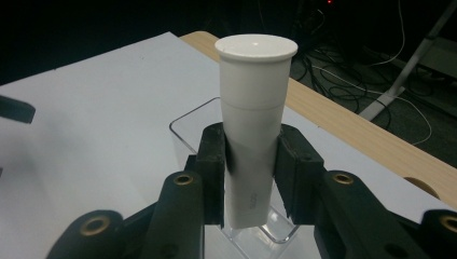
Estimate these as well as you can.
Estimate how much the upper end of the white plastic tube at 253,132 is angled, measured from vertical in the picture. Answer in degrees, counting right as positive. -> 2
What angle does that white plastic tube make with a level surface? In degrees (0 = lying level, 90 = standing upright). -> 75 degrees
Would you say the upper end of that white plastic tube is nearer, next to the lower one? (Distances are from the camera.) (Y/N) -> Y
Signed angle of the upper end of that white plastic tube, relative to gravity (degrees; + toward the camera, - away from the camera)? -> -14
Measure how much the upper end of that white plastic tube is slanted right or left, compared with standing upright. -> 6 degrees left
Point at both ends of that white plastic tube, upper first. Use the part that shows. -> 256,34 and 249,229
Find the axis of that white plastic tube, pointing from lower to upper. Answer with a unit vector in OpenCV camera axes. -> [-0.03, -0.84, -0.53]
